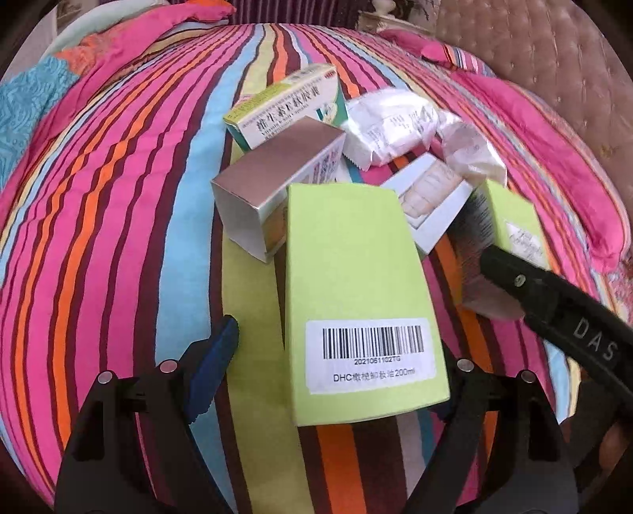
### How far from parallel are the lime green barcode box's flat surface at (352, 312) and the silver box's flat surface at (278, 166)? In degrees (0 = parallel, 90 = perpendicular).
3°

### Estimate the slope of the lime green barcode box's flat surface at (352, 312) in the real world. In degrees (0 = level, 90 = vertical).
2°

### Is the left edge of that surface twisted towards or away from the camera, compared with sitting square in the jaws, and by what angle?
towards by 6°

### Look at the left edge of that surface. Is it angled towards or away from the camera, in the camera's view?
towards

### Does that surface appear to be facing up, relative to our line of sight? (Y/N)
Y

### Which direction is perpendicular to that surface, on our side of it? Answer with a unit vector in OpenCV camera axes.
[0.13, -0.51, -0.85]

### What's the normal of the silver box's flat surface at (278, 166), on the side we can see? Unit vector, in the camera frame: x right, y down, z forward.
[0.14, -0.46, -0.88]

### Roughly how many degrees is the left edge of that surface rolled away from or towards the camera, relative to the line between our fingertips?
towards by 7°

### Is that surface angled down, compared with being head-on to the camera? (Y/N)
N

